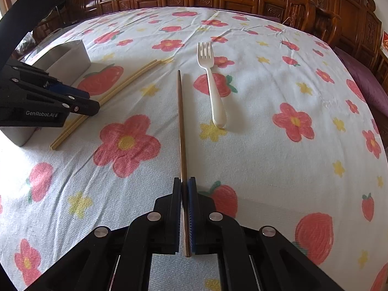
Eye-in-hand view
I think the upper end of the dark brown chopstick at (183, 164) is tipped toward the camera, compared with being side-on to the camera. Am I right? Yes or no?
No
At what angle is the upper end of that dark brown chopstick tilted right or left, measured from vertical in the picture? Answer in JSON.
{"direction": "left", "degrees": 3}
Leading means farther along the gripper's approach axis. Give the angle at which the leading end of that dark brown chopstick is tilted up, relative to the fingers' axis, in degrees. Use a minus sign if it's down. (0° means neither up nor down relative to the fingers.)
40
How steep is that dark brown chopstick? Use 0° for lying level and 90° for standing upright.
2°
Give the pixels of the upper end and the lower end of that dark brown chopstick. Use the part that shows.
(178, 70) and (188, 257)
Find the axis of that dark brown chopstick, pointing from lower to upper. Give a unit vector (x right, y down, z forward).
(-0.08, -0.82, 0.56)
